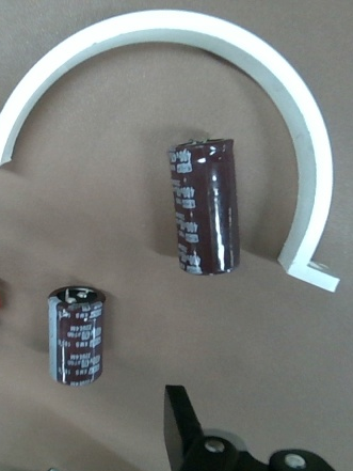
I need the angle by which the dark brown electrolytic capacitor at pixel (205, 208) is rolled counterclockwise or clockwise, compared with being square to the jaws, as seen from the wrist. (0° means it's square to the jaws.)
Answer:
7 degrees CCW
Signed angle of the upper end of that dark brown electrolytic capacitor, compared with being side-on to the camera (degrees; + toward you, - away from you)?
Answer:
10
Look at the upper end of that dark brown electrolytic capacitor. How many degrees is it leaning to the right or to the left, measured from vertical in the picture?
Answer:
4 degrees left
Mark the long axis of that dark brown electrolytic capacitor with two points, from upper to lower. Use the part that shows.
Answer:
(200, 140) and (210, 274)
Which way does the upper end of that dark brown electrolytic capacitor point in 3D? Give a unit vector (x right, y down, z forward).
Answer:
x=-0.10, y=-0.97, z=-0.22
